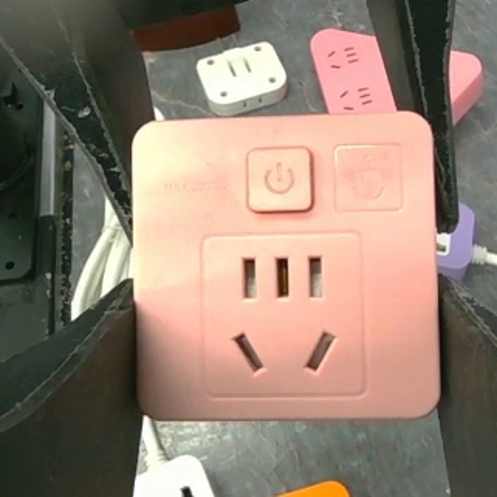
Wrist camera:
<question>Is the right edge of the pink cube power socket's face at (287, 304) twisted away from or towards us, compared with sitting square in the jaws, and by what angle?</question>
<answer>Towards by 2 deg.</answer>
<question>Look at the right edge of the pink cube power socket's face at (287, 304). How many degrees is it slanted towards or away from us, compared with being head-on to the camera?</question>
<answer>Towards by 4 deg.</answer>
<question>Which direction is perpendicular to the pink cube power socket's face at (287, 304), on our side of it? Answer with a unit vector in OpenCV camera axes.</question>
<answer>(-0.12, -0.03, -0.99)</answer>
